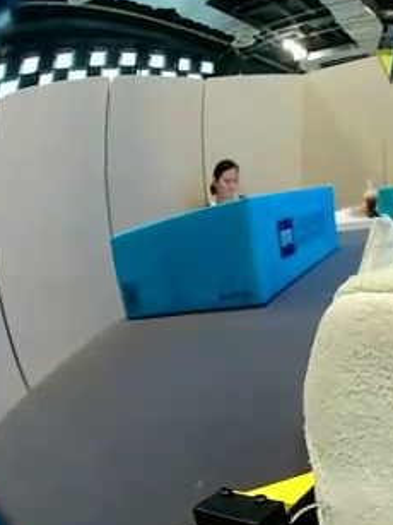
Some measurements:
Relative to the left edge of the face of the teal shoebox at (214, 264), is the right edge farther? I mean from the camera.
No.

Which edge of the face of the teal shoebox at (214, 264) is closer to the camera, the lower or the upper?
Upper.

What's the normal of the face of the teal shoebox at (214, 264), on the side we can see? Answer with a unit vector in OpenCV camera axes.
[-0.59, 0.26, -0.76]

